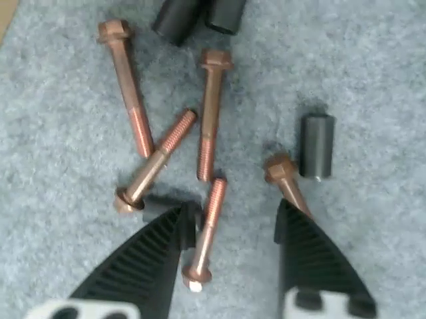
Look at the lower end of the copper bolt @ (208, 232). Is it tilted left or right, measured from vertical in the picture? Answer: left
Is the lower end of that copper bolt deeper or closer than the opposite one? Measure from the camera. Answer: deeper
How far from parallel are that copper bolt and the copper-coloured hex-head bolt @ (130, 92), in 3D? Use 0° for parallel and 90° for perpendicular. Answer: 27°
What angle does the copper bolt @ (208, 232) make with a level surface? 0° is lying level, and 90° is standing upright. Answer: 4°
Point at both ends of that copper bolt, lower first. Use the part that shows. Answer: (192, 291) and (222, 178)
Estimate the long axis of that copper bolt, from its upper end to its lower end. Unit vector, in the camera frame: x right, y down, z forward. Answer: [-0.24, 0.95, 0.21]
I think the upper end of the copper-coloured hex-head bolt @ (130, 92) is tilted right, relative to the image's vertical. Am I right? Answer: no
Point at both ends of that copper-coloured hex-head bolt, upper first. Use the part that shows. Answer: (108, 20) and (149, 156)
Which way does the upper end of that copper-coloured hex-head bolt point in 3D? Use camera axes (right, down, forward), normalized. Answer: [-0.20, -0.91, -0.35]
